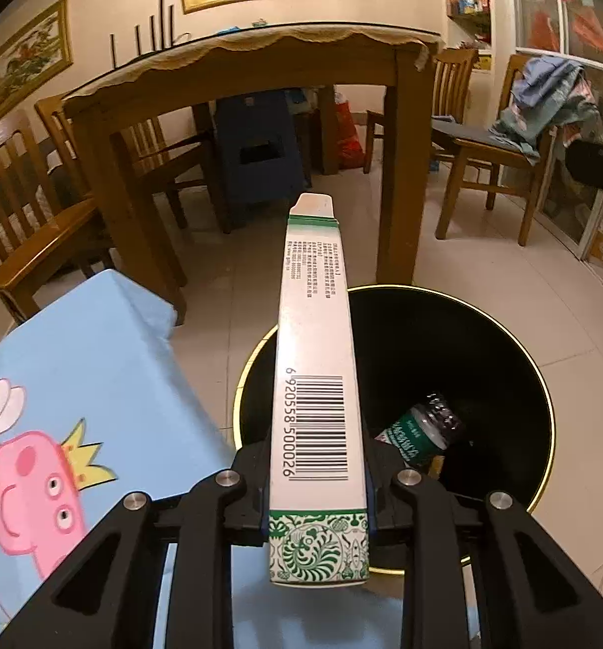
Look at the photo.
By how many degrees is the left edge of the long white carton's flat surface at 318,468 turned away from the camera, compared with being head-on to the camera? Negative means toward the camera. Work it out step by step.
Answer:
Normal (right, down, forward): (0.00, -0.62, -0.78)
Result: -3
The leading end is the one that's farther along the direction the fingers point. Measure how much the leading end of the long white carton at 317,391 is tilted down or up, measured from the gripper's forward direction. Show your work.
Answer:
Ends: upper 311,193; lower 322,587
Axis, lower to upper (right, down, forward): (0.00, -0.80, 0.60)
Fingers: (0.03, -0.20, 0.98)
Result: up by 41°
